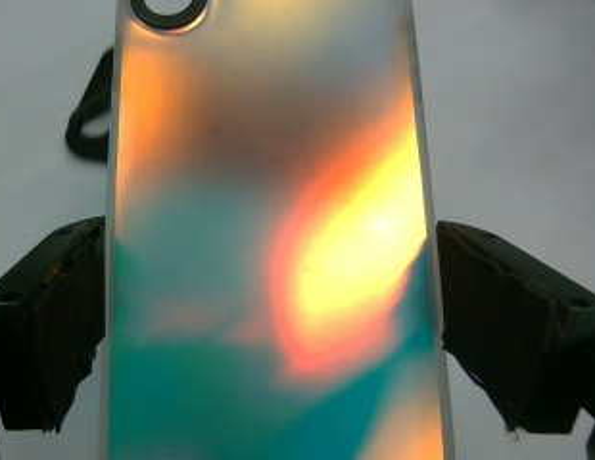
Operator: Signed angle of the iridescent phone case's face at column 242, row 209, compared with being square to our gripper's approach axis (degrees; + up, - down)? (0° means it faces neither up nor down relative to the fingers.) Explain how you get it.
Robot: Normal (right, down, forward): (0.17, -0.17, -0.97)
Fingers: (-0.15, -0.30, 0.94)
Result: 28
